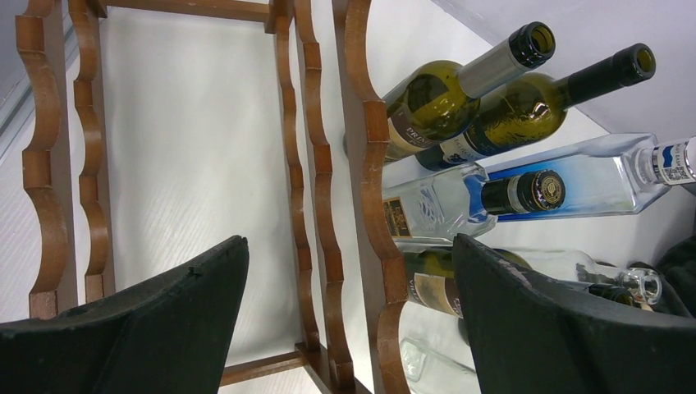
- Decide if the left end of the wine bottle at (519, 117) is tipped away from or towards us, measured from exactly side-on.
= Away
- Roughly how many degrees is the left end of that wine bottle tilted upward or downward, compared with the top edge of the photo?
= 27 degrees down
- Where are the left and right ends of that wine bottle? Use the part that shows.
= (421, 167) and (651, 50)
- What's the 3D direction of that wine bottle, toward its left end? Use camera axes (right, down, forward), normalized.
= (-0.43, 0.24, 0.87)
